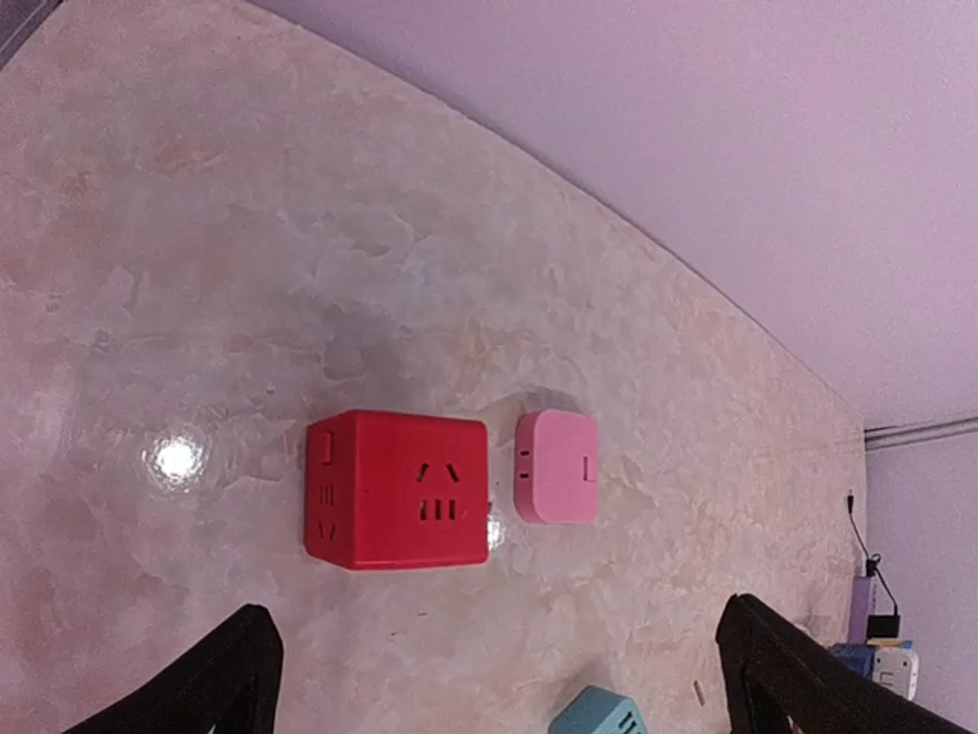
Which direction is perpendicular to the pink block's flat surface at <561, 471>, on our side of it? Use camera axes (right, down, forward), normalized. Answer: x=0.60, y=-0.19, z=-0.78
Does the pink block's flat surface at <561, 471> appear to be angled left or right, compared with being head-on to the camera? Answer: right
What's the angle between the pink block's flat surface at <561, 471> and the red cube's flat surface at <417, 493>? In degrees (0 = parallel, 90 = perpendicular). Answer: 1°
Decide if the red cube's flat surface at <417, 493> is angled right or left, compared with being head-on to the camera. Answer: right
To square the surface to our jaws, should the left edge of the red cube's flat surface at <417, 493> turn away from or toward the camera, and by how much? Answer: turn it away from the camera by 37°
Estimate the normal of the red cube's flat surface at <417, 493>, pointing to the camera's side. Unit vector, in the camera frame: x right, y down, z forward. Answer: x=0.59, y=-0.20, z=-0.78
